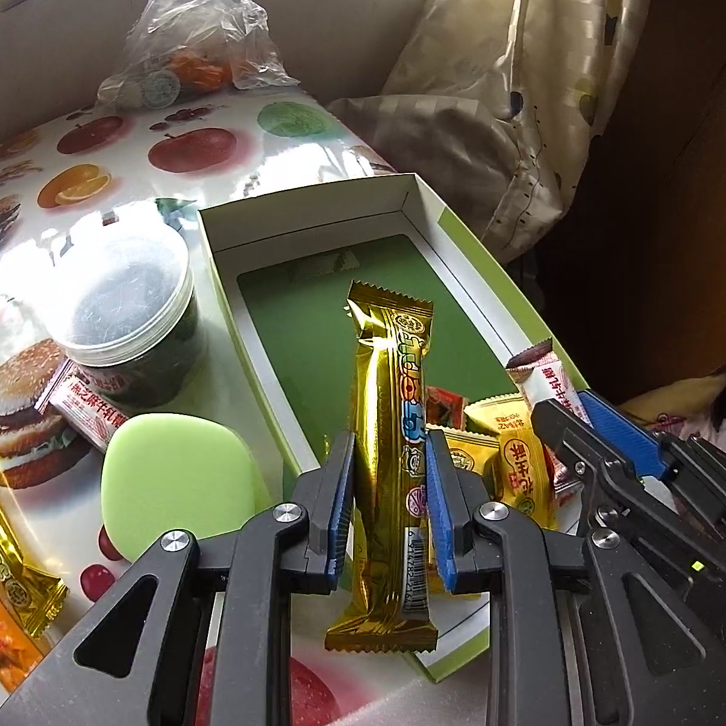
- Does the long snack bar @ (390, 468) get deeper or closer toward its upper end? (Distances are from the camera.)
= Deeper
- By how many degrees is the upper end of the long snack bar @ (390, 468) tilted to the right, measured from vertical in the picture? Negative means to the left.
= 0
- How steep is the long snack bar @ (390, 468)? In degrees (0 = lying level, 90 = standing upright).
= 3 degrees
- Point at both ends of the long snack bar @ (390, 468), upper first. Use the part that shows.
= (390, 280) and (389, 653)
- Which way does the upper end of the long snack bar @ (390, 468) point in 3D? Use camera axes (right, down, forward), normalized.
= (0.04, -0.89, 0.45)
